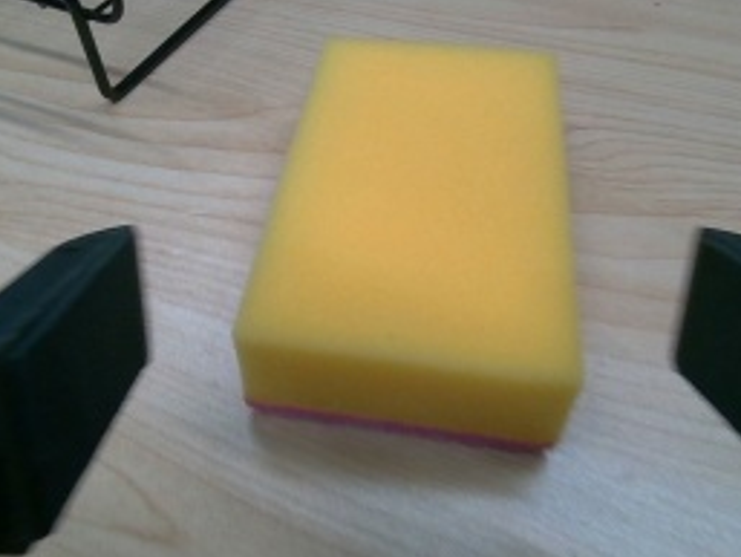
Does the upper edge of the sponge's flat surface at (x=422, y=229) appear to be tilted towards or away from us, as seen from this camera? away
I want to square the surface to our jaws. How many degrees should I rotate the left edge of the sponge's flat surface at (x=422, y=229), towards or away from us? turn it towards us by 1°
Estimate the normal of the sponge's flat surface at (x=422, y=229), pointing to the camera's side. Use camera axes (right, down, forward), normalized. (0.01, -0.58, -0.81)
